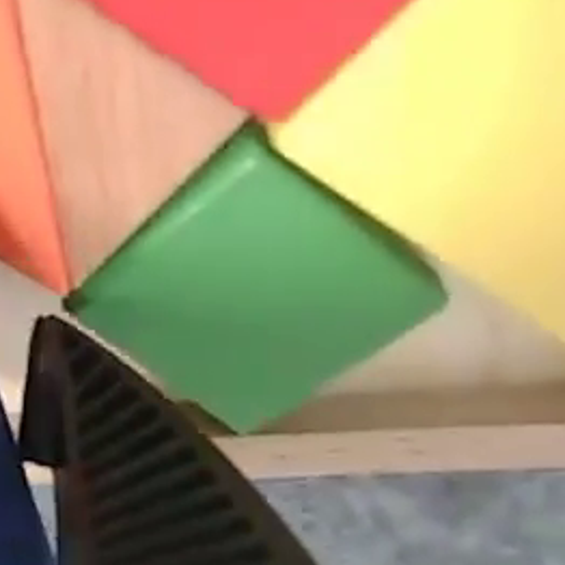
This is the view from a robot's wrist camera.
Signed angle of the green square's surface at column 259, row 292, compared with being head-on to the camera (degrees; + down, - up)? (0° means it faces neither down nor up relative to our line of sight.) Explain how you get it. Normal (right, down, forward): x=0.12, y=0.61, z=-0.78
Result: 39
